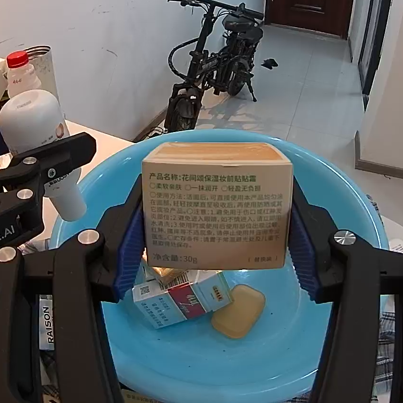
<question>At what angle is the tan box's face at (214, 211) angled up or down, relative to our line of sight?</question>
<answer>20° down</answer>
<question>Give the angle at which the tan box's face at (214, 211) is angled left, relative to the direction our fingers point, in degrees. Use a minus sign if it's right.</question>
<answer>-1</answer>
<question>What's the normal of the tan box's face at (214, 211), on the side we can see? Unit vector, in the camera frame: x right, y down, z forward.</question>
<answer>x=-0.03, y=0.31, z=-0.95</answer>
